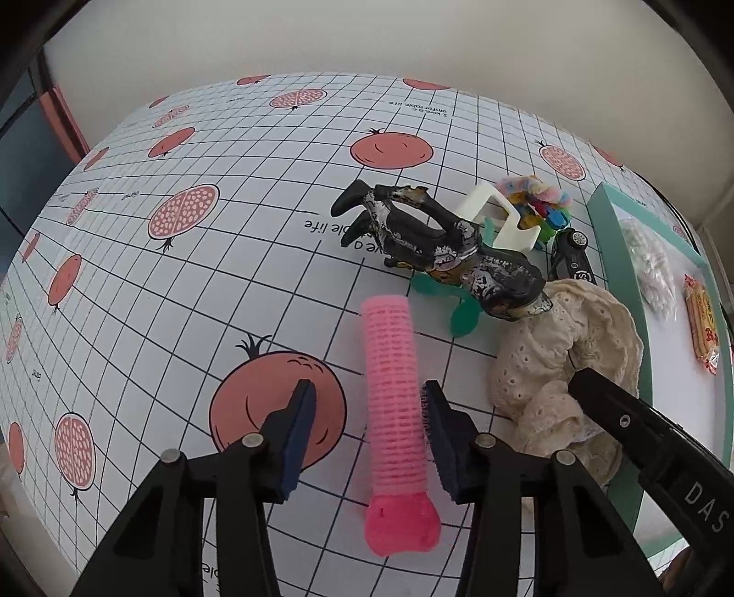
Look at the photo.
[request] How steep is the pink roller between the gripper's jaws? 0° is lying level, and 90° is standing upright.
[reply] 1 degree.
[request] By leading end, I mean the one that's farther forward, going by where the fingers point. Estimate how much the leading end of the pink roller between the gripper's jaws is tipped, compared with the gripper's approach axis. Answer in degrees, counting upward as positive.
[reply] 50
